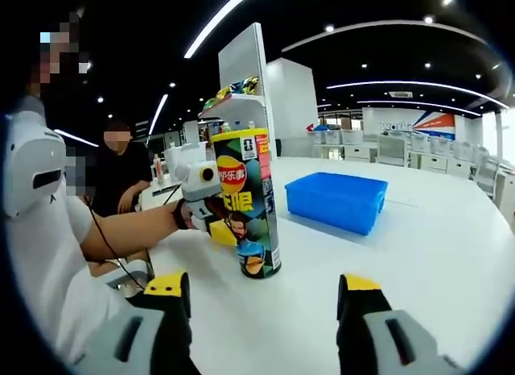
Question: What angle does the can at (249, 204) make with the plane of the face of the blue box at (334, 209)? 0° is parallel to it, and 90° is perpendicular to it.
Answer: 5°

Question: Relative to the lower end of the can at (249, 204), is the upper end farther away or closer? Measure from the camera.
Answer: Closer

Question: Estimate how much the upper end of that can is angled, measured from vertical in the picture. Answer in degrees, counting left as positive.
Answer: 8

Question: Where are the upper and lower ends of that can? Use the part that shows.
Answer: (240, 130) and (261, 278)

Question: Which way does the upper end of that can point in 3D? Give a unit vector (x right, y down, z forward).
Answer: [-0.11, -0.95, -0.29]

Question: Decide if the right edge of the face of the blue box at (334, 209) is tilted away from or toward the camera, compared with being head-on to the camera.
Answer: Toward the camera

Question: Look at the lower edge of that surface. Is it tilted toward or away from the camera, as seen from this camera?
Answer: Away from the camera

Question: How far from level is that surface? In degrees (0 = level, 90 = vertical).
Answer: 86°

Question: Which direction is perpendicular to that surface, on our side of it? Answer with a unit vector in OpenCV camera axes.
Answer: [-0.75, 0.34, -0.56]

